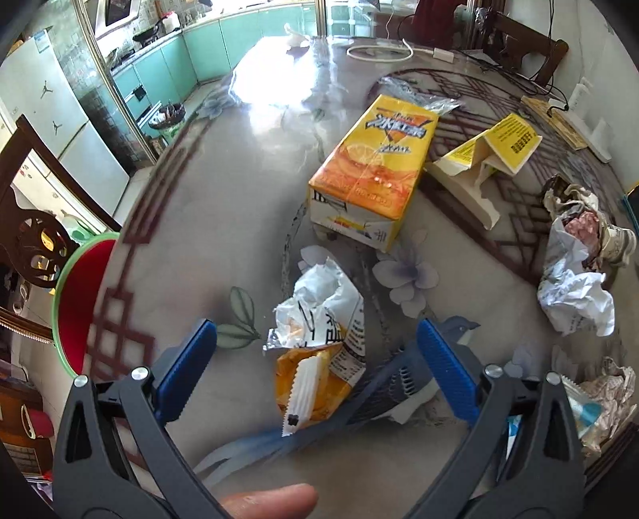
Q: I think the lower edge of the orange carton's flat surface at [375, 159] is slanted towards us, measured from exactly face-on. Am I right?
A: yes
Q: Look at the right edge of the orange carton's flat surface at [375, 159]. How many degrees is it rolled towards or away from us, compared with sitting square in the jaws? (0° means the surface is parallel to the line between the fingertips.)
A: towards us by 4°
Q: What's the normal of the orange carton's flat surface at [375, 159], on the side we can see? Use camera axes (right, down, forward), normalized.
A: (-0.05, -0.42, -0.91)
